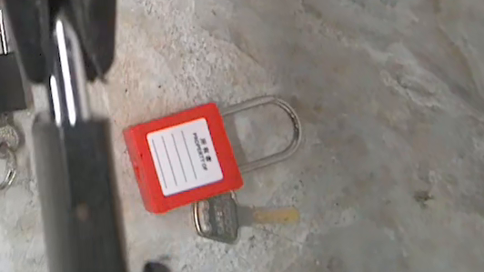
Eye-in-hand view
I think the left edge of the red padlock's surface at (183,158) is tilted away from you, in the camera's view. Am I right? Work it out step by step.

Normal (right, down, forward): (0.37, -0.06, -0.93)
Result: No

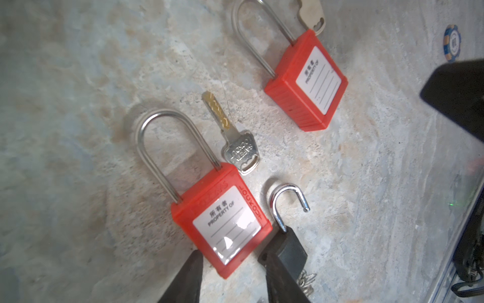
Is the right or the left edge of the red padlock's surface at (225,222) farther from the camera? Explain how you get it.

Normal (right, down, forward): (0.41, 0.02, -0.91)
Result: The right edge

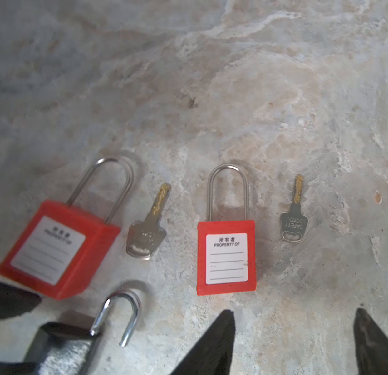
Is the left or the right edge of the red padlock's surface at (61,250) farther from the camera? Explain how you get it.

Normal (right, down, forward): (-0.27, -0.19, -0.94)
Result: The left edge

